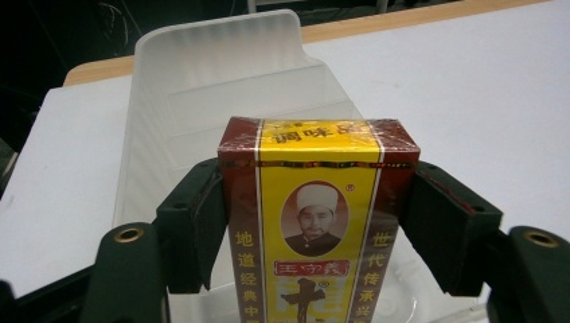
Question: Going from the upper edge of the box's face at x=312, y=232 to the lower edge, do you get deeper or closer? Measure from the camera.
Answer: deeper

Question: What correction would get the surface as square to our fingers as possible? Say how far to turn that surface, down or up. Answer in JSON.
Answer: {"turn": "up", "degrees": 9}

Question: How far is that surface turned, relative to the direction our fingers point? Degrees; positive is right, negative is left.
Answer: 0

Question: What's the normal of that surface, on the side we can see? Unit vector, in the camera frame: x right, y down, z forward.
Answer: x=0.00, y=0.45, z=-0.89

